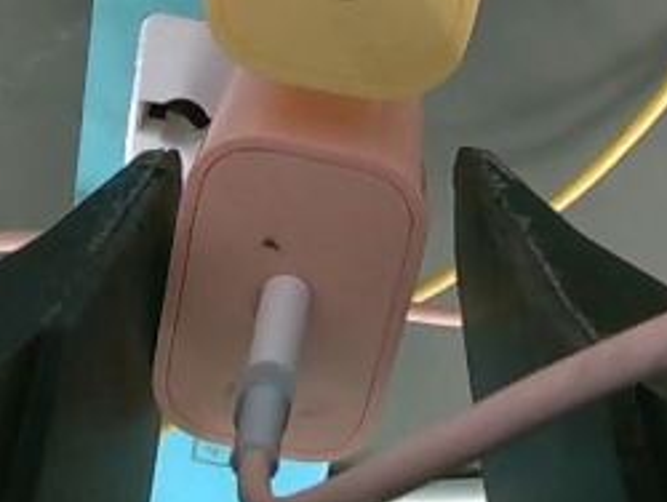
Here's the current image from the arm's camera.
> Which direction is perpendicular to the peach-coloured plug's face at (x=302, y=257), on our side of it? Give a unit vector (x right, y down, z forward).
(-0.07, 0.50, -0.86)
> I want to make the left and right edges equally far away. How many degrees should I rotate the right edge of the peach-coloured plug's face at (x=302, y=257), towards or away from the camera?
turn it away from the camera by 7°
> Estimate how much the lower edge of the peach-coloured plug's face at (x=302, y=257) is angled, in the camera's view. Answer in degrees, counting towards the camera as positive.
-30
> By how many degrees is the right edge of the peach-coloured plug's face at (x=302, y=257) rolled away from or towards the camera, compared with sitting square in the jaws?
towards by 4°
